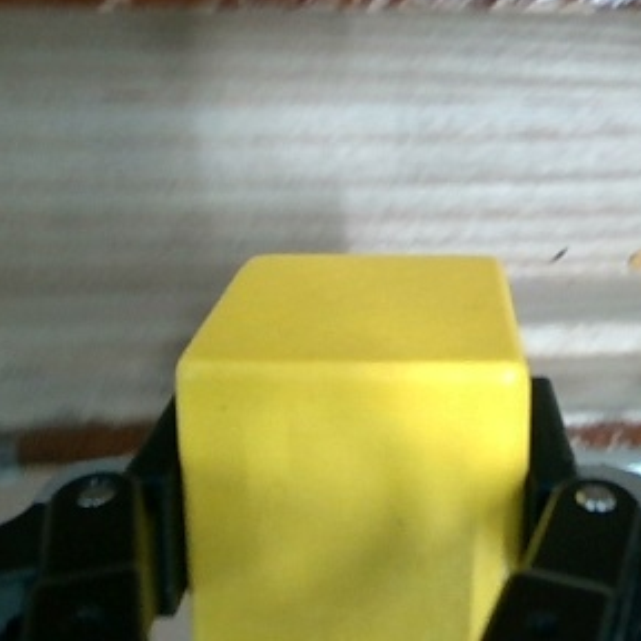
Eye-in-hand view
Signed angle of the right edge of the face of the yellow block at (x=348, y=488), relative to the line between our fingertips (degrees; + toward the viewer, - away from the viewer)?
-1
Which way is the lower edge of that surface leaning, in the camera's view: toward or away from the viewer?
away
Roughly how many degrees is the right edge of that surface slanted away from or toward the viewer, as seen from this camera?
toward by 4 degrees
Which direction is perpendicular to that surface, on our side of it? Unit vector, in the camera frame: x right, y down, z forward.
(-0.10, 0.33, -0.94)
